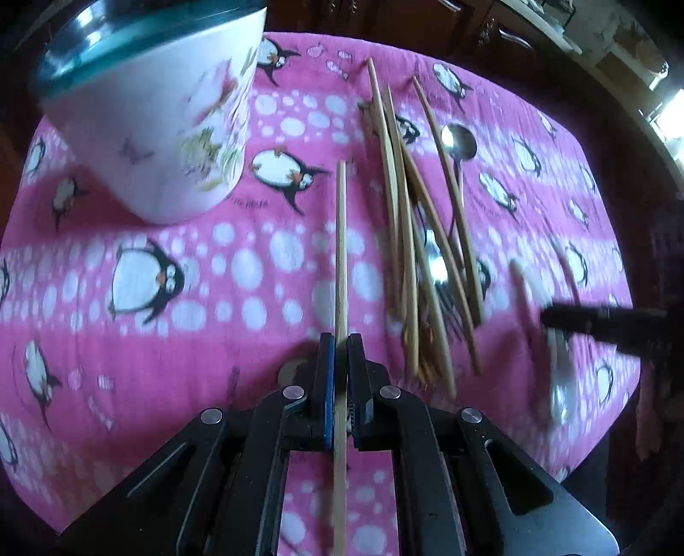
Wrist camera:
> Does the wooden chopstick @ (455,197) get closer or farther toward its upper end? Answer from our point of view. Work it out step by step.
Ends: upper (412,76); lower (477,325)
Axis, lower to upper (right, down, forward): (-0.04, -0.97, 0.25)
Result: Farther
